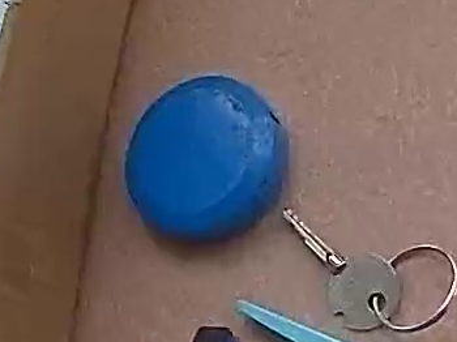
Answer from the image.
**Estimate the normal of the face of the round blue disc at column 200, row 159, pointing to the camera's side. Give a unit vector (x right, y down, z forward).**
(-0.42, -0.34, -0.84)

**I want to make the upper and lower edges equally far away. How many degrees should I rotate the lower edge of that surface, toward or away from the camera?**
Turn it 23 degrees away from the camera.

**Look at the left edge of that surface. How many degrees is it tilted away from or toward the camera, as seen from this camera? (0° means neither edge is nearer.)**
29 degrees away.

